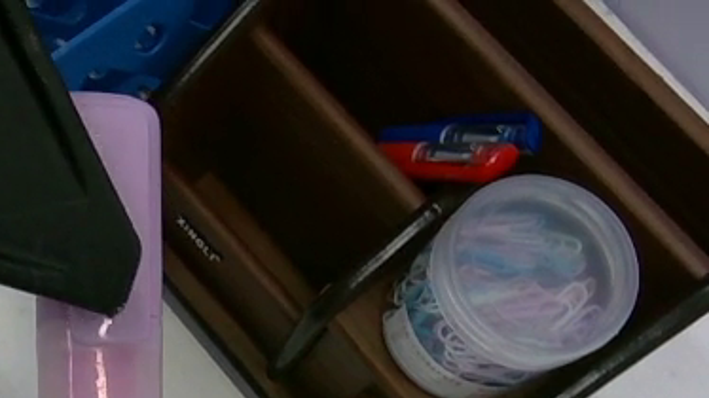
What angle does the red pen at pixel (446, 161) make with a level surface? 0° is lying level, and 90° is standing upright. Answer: 45°.
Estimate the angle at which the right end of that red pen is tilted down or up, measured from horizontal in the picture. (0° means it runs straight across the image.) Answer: Down by 4°.
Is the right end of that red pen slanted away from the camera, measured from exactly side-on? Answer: Nope.
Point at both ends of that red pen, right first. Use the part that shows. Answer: (518, 166) and (378, 156)
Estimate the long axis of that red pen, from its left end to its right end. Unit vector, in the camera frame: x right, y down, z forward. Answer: x=0.72, y=0.13, z=-0.68
